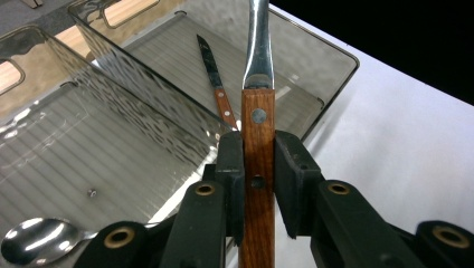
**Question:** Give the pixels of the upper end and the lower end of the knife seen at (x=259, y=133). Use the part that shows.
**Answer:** (x=259, y=0) and (x=259, y=267)

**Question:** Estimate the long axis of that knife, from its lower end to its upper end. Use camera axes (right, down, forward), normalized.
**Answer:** [0.00, -1.00, -0.04]

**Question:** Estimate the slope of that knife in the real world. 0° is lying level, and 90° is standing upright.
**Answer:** 31°

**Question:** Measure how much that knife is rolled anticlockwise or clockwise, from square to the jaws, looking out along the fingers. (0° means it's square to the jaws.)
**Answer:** anticlockwise by 1°

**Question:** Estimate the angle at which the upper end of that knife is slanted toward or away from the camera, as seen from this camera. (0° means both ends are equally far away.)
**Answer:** toward by 3°

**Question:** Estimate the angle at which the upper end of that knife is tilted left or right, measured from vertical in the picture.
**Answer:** 0°

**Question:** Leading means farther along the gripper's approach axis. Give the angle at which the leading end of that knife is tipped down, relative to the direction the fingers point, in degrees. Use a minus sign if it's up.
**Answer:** -74

